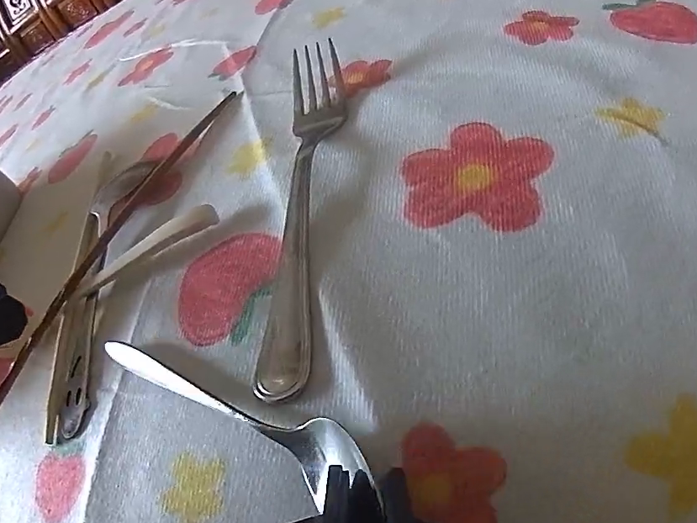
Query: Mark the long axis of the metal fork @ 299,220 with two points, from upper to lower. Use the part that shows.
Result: 328,40 and 276,403
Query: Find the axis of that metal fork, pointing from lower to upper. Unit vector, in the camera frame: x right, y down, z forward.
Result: (0.05, -0.80, 0.60)
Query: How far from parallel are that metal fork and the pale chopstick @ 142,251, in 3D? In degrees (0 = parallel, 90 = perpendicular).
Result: 74°
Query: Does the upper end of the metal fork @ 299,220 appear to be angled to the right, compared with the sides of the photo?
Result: yes
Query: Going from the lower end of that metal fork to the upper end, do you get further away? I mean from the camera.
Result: yes
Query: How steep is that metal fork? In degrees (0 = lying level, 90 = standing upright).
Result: 1°
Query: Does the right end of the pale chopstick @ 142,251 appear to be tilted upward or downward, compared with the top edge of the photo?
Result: upward
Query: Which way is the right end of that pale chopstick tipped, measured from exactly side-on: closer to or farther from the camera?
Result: closer to the camera
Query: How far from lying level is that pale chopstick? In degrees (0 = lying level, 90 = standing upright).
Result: 3°
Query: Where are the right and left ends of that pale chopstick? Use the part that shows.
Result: 213,207 and 74,298
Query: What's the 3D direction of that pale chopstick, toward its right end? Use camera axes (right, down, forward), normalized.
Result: (0.89, -0.42, -0.17)
